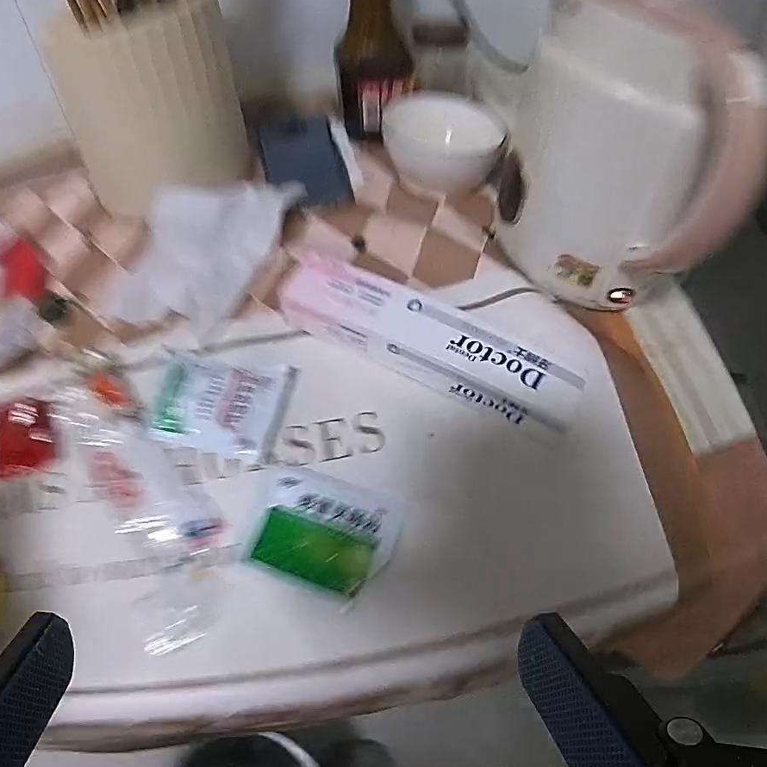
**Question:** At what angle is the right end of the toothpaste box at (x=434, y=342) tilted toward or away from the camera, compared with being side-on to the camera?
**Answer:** 7° toward

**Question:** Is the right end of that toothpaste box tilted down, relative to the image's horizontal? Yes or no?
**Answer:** yes

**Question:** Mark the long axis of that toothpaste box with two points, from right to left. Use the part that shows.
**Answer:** (x=578, y=413) and (x=285, y=281)

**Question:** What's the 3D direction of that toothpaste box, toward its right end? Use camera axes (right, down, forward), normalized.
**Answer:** x=0.90, y=0.41, z=-0.17

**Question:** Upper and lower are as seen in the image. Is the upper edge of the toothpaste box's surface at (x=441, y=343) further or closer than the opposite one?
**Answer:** further

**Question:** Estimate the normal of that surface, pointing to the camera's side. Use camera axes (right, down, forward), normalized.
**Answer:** x=0.01, y=-0.40, z=-0.92

